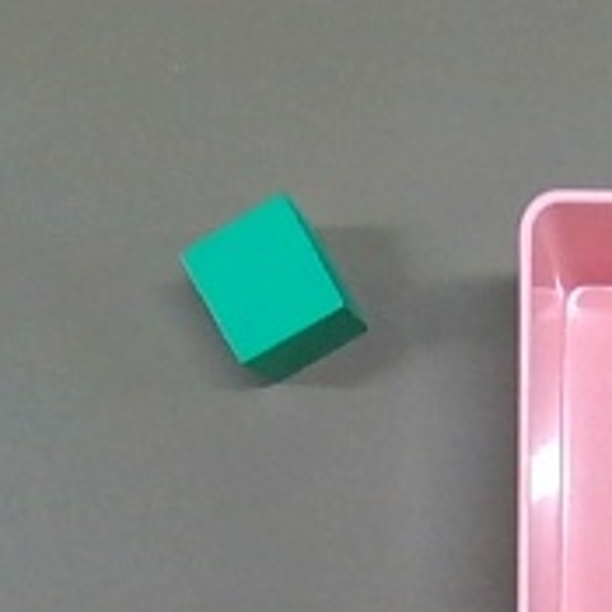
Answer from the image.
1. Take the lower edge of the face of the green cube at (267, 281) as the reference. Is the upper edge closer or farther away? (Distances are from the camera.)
Farther away
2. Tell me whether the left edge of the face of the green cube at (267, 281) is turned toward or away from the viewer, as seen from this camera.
Away
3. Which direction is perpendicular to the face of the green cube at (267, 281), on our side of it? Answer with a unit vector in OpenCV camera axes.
(-0.24, -0.13, -0.96)
